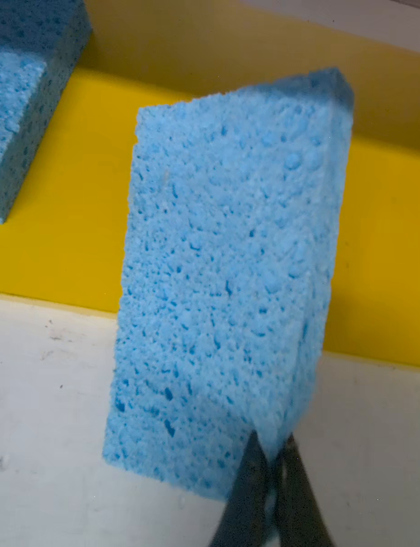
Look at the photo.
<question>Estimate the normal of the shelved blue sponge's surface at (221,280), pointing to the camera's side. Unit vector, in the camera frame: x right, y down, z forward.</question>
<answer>x=-0.63, y=-0.01, z=-0.78</answer>
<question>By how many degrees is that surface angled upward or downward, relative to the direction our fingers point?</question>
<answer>29° up</answer>
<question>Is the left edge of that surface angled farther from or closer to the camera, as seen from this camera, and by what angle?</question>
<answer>37° farther</answer>
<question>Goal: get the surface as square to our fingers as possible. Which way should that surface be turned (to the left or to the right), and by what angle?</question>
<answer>turn it 31° right</answer>
